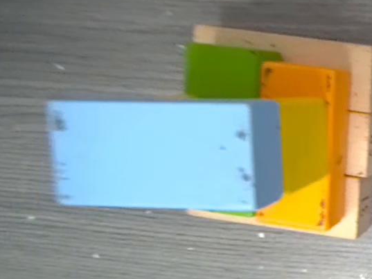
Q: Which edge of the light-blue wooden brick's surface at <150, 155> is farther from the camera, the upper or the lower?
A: Lower
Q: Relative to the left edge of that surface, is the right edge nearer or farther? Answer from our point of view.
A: Nearer
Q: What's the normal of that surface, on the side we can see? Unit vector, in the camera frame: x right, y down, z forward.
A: x=-0.65, y=0.13, z=-0.75
